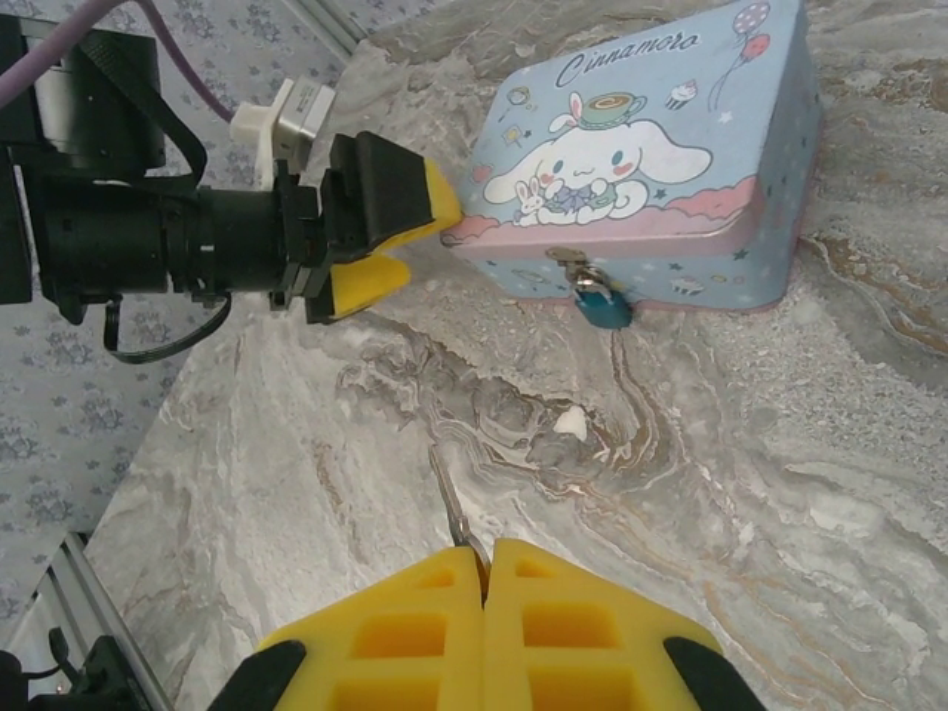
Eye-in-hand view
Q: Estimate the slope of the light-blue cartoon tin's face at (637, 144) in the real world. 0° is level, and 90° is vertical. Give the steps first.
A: Normal (right, down, forward): x=-0.60, y=-0.39, z=-0.70
Up: x=-0.60, y=-0.41, z=-0.69
Result: 1 degree
